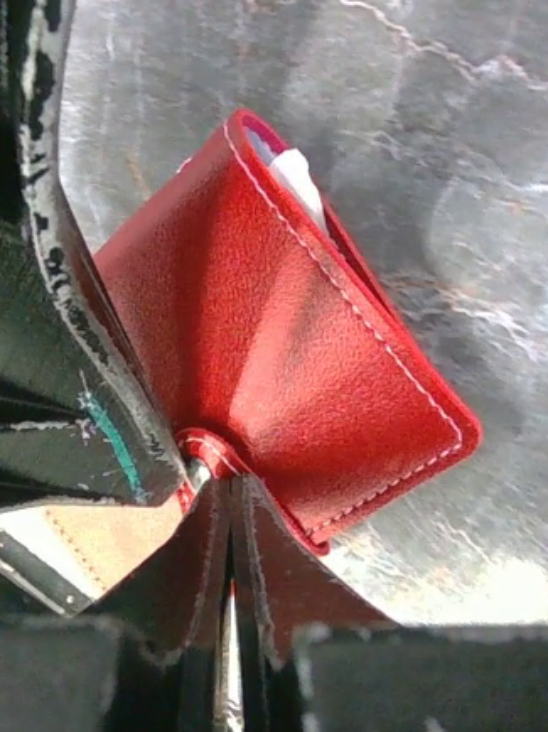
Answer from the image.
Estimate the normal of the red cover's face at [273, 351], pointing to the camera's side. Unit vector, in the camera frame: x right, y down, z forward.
(-0.35, 0.25, -0.90)
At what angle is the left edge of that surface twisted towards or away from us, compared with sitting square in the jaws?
away by 23°
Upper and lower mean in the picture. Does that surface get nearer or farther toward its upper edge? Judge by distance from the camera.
nearer
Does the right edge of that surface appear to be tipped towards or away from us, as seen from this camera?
towards
